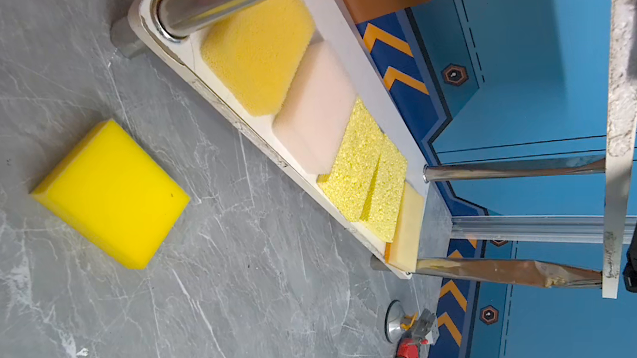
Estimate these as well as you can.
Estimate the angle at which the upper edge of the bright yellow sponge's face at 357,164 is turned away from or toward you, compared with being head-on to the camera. 6° away from me.
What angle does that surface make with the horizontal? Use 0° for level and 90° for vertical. 1°.
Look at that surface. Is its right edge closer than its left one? No.
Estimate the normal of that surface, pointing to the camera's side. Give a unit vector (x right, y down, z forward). [0.78, -0.04, -0.62]
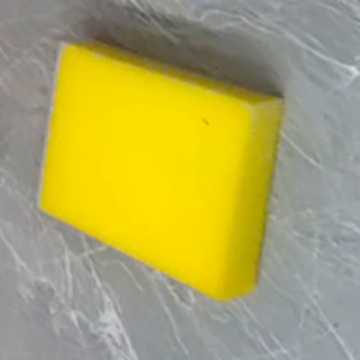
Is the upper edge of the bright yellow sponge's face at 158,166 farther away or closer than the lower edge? Closer.
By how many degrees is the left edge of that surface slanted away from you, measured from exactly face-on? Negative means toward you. 32
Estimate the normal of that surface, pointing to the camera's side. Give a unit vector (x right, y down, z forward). [-0.50, 0.15, -0.85]
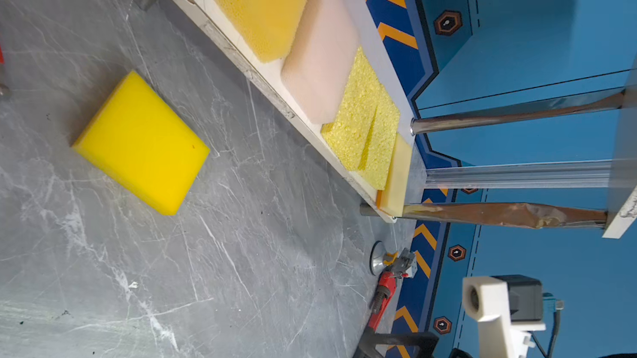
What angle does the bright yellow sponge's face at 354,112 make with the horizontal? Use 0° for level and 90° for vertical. 1°.
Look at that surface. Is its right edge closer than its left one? No.
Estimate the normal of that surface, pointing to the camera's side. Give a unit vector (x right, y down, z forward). [0.81, -0.01, -0.59]
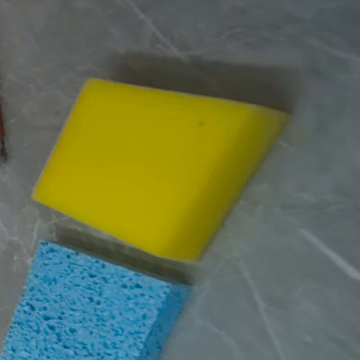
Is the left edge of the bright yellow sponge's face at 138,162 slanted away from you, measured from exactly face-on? Yes.
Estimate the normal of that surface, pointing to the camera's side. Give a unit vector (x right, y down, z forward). [-0.51, -0.15, -0.85]
